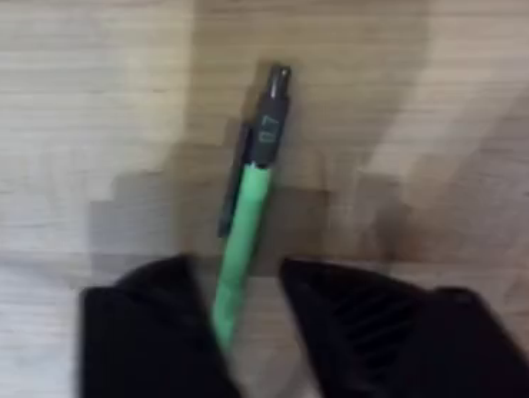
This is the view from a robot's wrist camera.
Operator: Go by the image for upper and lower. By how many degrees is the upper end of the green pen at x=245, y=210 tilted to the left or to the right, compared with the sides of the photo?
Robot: to the right by 12°
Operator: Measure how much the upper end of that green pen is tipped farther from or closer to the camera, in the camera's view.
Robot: closer to the camera by 28°
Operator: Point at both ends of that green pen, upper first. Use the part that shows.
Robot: x=274, y=64 and x=216, y=350
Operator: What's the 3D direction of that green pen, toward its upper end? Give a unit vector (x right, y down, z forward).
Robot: (0.18, -0.89, -0.41)
